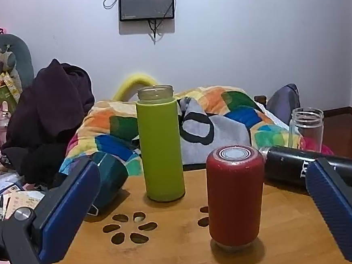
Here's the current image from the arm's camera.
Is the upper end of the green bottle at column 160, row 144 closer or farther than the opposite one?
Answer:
closer
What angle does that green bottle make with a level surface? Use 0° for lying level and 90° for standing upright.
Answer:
88 degrees
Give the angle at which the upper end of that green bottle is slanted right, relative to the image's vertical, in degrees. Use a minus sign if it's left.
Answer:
-4
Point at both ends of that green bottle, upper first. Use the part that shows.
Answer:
column 156, row 85 and column 165, row 202
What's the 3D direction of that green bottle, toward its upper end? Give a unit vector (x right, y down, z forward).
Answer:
(-0.05, -0.95, -0.31)
